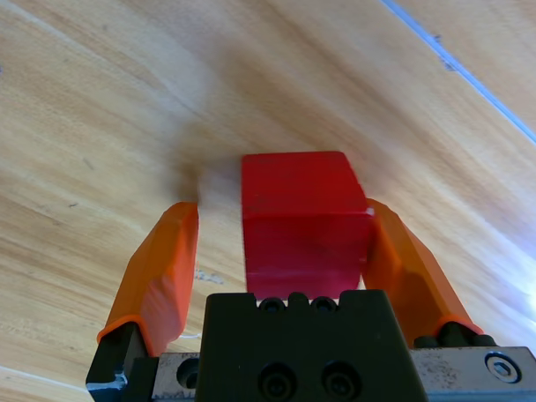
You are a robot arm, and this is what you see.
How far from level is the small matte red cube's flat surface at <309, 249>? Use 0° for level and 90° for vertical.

8°.

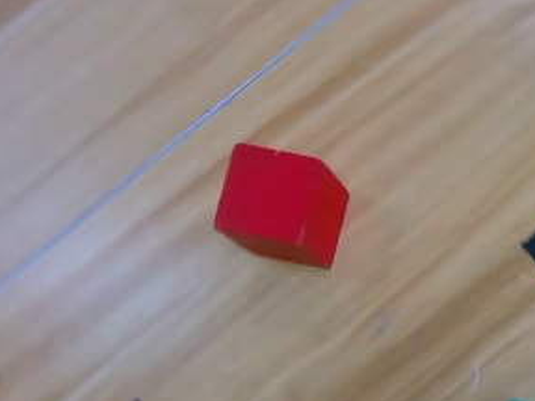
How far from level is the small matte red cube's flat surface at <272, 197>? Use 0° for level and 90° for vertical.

1°.

